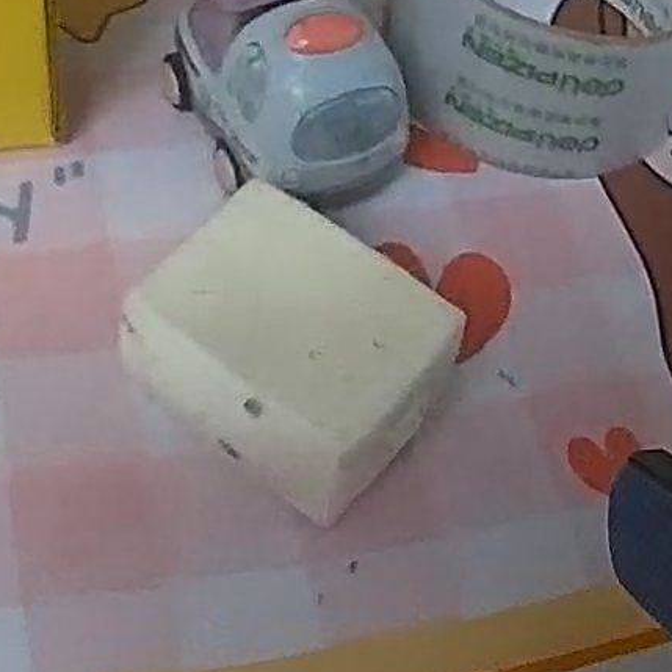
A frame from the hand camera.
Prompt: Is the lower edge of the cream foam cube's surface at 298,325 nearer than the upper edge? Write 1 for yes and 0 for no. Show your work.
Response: Normal (right, down, forward): x=0.12, y=-0.53, z=-0.84
Result: 1

